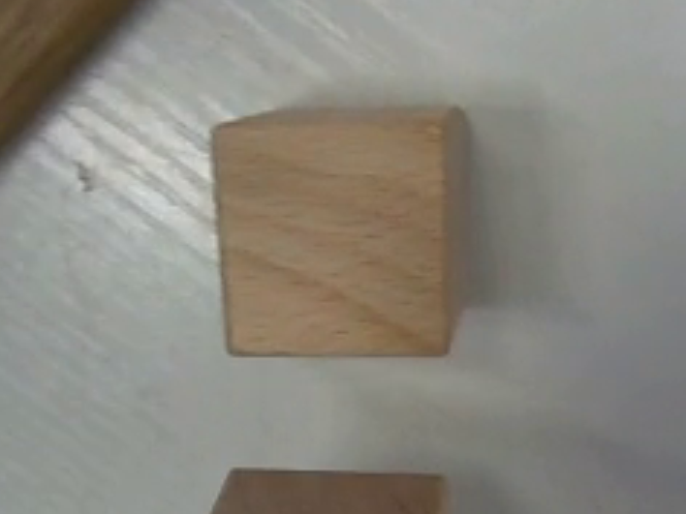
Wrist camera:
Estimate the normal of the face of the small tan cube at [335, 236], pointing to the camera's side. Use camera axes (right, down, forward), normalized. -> (-0.17, 0.15, -0.97)
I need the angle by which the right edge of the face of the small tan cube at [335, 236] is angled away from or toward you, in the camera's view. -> Toward by 10 deg
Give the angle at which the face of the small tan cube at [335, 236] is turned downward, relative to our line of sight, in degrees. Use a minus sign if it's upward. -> 8
